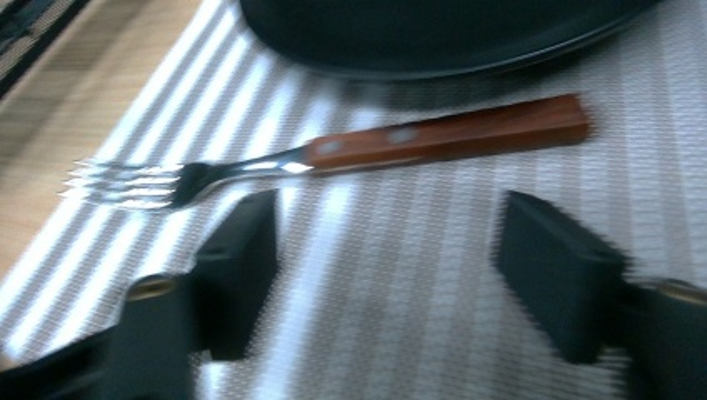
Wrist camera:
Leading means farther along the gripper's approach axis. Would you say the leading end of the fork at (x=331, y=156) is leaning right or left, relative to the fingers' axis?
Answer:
left
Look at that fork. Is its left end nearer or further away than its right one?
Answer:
further away
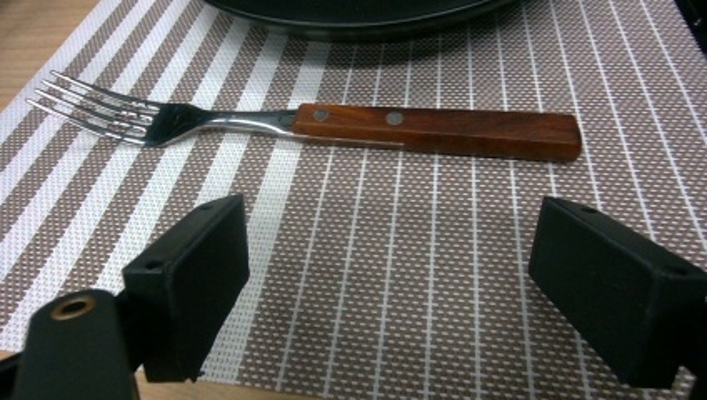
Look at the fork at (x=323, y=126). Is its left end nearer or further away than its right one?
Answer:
further away
